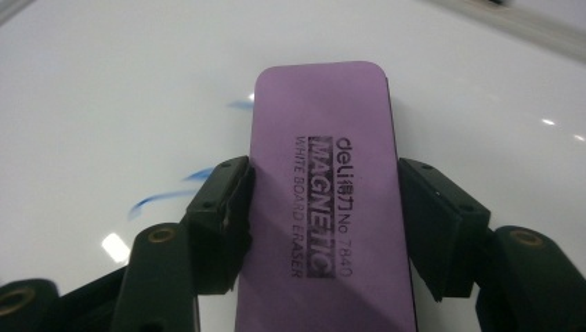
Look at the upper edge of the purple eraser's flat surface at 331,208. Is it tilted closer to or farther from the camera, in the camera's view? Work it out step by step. Normal (right, down, forward): (-0.11, -0.32, -0.94)
Result: farther
